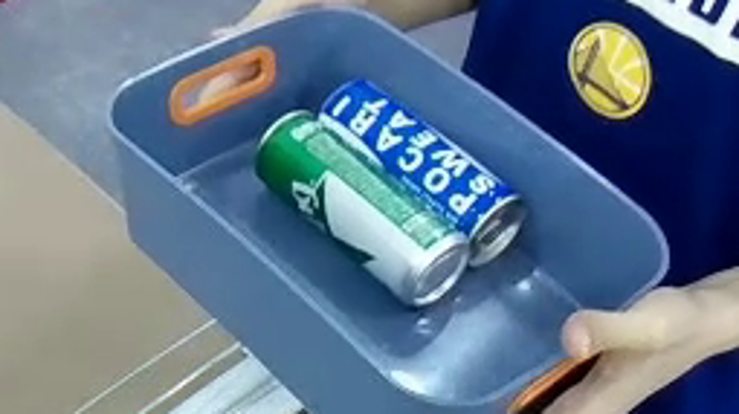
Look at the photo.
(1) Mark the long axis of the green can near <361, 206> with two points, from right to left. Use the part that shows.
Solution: <451, 286> and <269, 129>
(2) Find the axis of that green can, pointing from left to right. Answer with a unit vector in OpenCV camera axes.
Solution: x=0.67, y=0.59, z=-0.46
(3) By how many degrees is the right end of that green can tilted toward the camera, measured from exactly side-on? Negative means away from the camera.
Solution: 28
